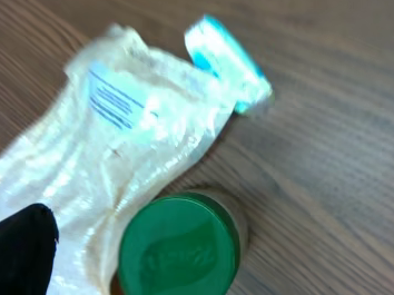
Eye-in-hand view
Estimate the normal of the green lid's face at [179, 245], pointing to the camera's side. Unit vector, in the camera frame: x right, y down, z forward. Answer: [-0.19, -0.06, -0.98]
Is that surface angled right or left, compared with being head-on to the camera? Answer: left
